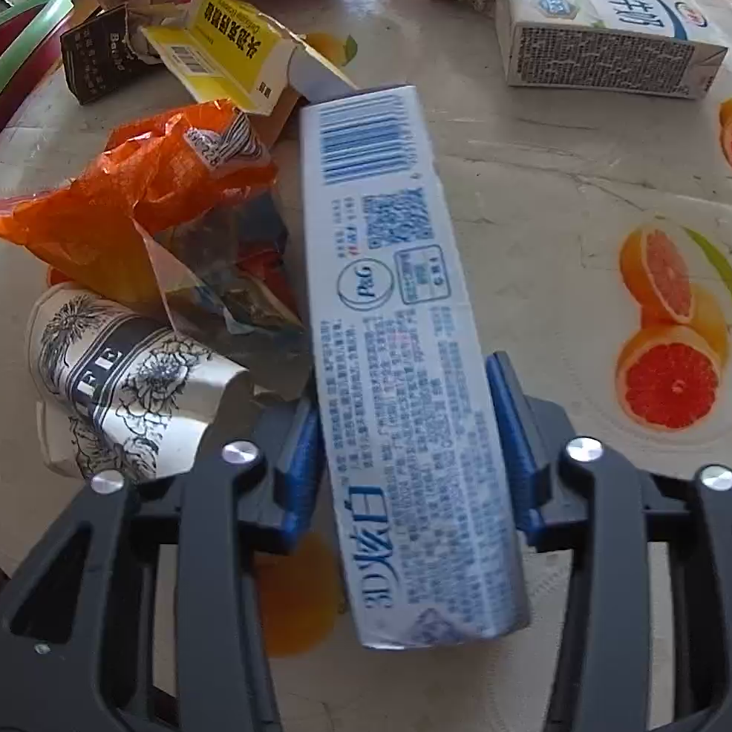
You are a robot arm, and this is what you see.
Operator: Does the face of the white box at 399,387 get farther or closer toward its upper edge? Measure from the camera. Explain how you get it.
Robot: Normal (right, down, forward): x=-0.17, y=-0.26, z=-0.95
Result: farther
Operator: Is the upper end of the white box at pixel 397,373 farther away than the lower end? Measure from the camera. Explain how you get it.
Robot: Ends: upper 357,92; lower 446,646
Axis, lower to upper (right, down, forward): x=-0.12, y=-0.95, z=0.29
Result: yep
